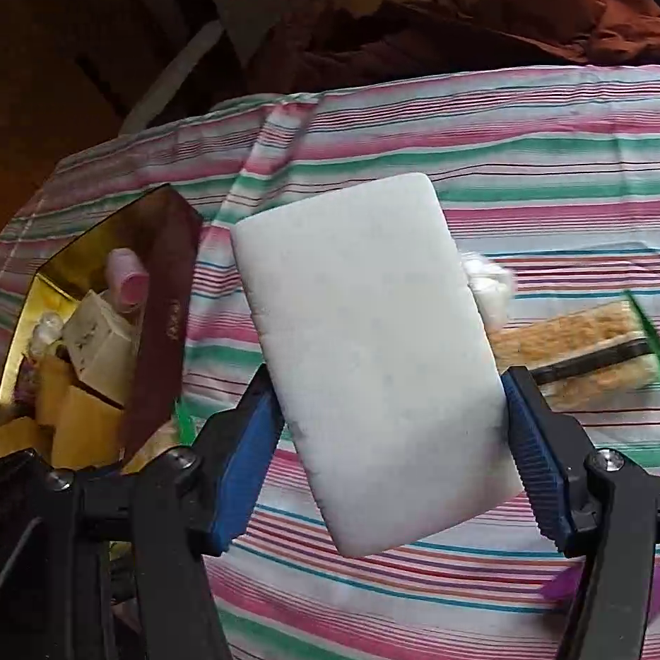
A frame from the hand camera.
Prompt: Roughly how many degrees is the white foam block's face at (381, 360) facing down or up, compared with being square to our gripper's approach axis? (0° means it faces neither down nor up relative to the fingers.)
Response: 28° up.

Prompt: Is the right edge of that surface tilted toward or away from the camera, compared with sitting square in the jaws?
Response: Away from the camera.

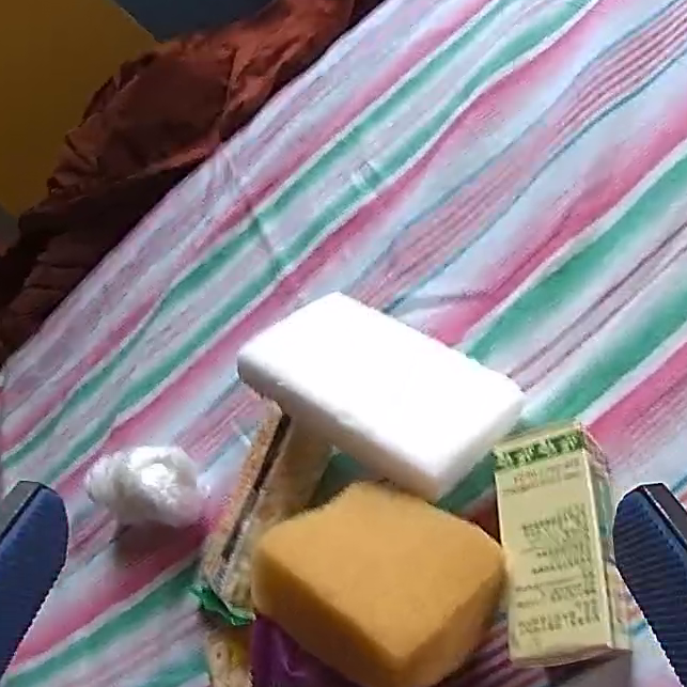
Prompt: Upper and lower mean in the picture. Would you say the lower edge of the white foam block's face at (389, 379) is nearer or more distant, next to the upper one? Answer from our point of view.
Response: Nearer.

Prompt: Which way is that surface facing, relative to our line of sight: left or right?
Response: Left.

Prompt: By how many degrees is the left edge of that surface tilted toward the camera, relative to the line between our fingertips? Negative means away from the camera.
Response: -10

